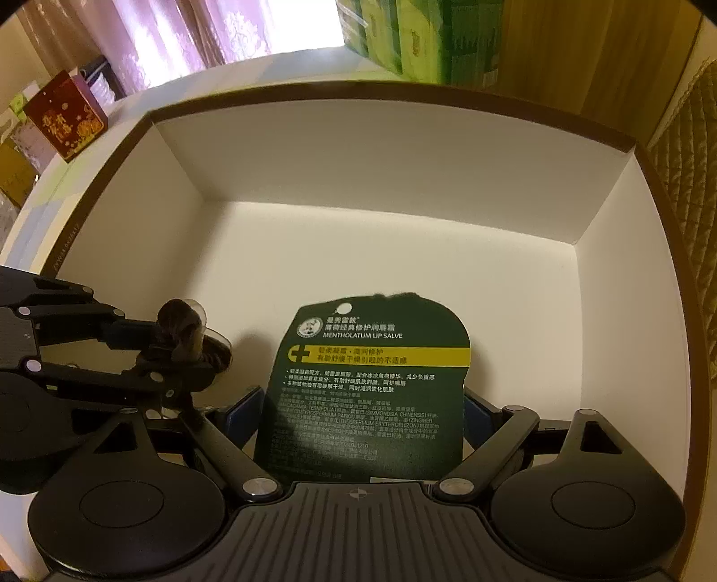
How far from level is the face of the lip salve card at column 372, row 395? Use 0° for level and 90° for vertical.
14°
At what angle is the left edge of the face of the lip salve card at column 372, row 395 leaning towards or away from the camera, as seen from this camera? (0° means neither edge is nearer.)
8° away from the camera
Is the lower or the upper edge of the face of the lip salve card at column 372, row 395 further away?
The upper edge
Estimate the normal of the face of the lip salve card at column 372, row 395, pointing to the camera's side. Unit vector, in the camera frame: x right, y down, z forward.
[-0.17, -0.63, -0.76]
